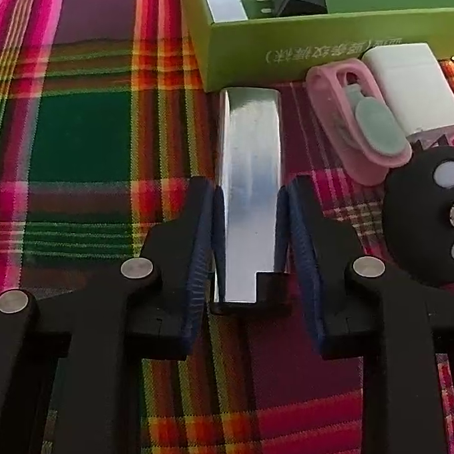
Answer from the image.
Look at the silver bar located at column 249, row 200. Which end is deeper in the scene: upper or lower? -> the upper end
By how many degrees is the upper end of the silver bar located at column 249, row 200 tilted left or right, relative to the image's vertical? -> right by 2 degrees
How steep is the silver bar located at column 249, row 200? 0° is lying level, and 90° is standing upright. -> 0 degrees
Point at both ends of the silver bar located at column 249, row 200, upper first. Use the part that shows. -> column 253, row 87 and column 244, row 312
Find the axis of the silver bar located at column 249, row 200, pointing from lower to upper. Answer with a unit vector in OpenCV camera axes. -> x=0.06, y=-0.95, z=0.30
